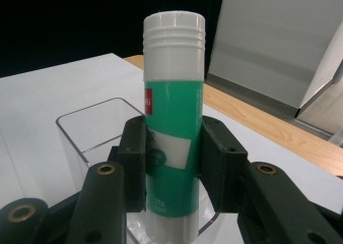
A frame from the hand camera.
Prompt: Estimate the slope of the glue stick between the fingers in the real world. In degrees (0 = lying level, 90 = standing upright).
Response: 61 degrees

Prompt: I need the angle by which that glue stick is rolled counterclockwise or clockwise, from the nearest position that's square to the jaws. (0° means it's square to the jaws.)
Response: CW by 1 degree

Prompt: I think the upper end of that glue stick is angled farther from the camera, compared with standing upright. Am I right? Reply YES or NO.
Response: YES

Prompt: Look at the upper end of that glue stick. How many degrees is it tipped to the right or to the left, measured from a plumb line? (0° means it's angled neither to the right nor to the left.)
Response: left by 5 degrees

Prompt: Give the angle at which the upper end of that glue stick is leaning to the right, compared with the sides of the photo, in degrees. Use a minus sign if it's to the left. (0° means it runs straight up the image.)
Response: 2

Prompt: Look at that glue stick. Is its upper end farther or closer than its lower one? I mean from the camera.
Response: closer

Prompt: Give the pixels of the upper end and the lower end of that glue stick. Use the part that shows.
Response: (177, 11) and (170, 243)

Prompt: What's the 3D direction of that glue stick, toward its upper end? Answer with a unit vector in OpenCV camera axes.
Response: x=0.03, y=-0.99, z=-0.12

